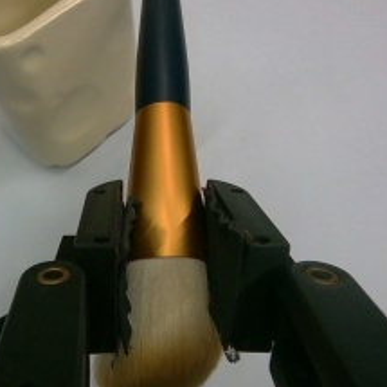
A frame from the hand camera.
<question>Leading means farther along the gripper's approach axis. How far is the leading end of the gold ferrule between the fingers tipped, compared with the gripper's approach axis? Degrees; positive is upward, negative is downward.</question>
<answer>47</answer>
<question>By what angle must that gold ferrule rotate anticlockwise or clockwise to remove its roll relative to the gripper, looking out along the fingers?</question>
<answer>Turn it clockwise by 1 deg</answer>
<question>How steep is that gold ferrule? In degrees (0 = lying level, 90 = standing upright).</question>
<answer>2 deg</answer>
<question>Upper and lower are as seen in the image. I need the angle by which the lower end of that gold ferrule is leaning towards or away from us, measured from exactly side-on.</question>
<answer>Towards by 29 deg</answer>
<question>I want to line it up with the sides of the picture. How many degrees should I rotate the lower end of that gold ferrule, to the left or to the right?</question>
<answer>Turn it left by 3 deg</answer>
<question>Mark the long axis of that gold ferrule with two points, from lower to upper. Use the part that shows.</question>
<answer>(170, 261) and (161, 102)</answer>
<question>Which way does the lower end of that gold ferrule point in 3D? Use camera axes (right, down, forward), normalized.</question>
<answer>x=0.08, y=0.90, z=-0.44</answer>
